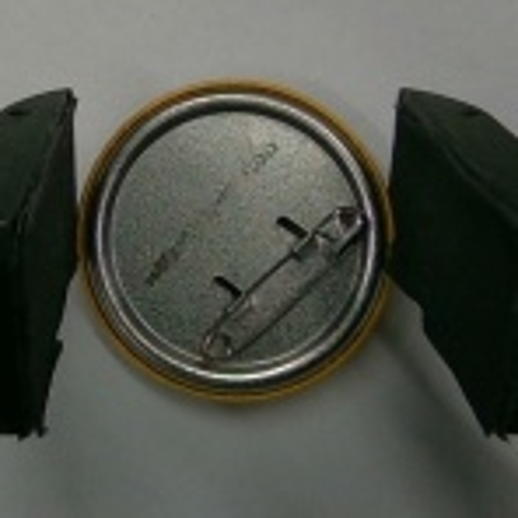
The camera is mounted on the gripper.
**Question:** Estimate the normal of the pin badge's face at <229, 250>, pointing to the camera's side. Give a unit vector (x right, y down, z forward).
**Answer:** (0.04, -0.11, -0.99)

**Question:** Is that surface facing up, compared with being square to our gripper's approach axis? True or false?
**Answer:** true

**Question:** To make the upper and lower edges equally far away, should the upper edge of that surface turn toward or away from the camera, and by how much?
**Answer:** turn it 7° toward the camera

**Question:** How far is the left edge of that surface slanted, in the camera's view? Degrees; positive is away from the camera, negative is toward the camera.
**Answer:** 0

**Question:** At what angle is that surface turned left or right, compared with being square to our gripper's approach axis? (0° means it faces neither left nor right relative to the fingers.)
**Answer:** 6° left

